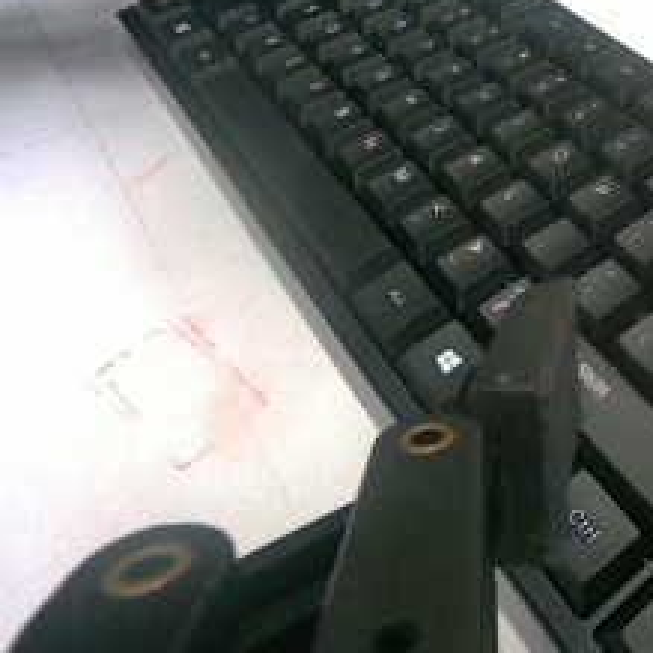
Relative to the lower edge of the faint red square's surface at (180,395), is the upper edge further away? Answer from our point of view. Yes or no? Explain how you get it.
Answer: Normal (right, down, forward): [-0.35, -0.58, -0.74]
Result: yes
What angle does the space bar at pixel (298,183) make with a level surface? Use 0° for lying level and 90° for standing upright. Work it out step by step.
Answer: Ends: upper (215,74); lower (371,278)
Axis, lower to upper (right, down, forward): [-0.38, -0.62, 0.68]
Up: [-0.34, -0.58, -0.74]
Result: 1°
